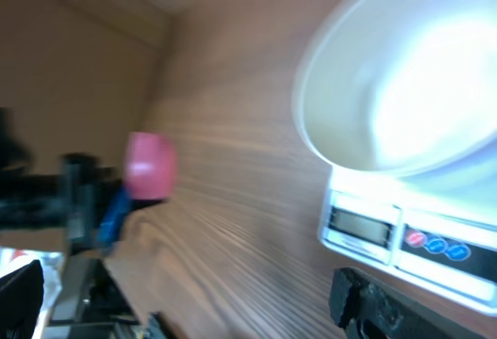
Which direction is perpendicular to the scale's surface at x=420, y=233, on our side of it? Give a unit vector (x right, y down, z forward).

x=-0.75, y=-0.11, z=-0.65

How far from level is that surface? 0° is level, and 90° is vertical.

6°

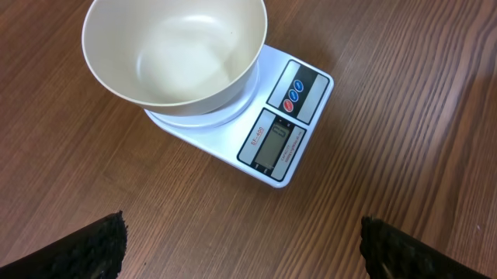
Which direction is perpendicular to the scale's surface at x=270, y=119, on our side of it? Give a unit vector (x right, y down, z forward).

x=0.07, y=-0.26, z=-0.96

